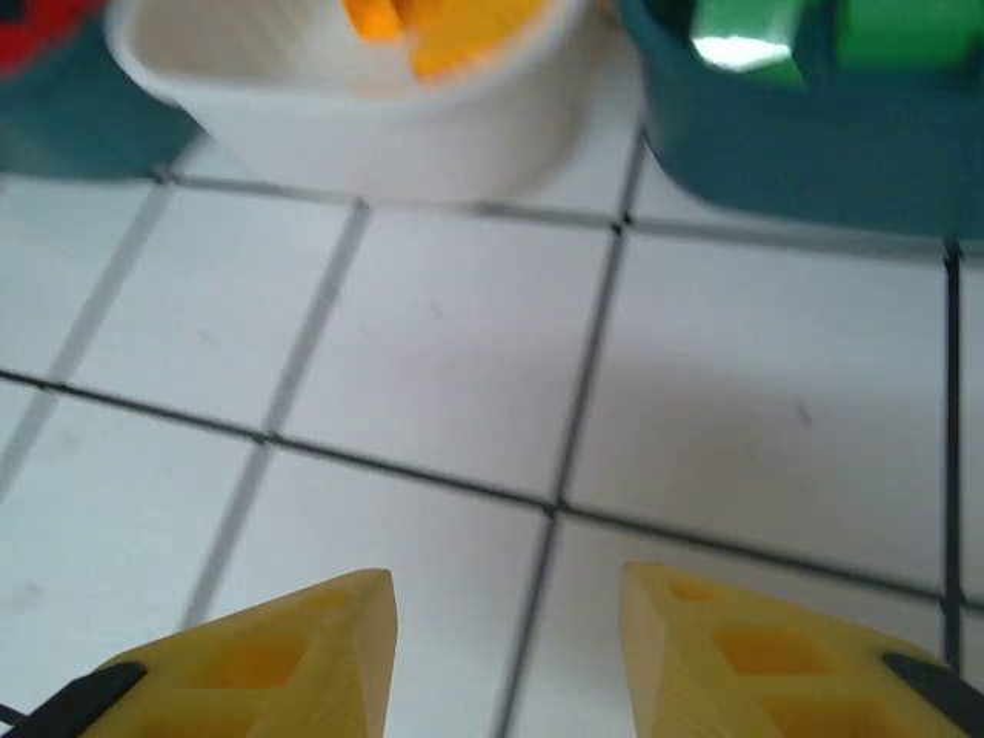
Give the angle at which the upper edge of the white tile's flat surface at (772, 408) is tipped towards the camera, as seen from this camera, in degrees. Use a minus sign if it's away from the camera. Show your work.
Normal (right, down, forward): x=-0.20, y=-0.40, z=-0.89
Result: -21
